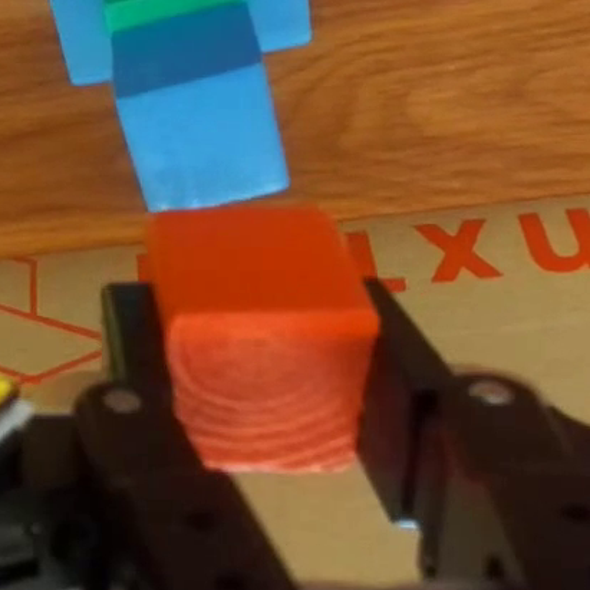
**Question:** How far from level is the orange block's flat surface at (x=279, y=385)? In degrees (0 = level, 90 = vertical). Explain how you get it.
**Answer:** Normal (right, down, forward): (0.15, 0.46, -0.88)
Up: (0.13, 0.65, -0.75)
Result: 13°

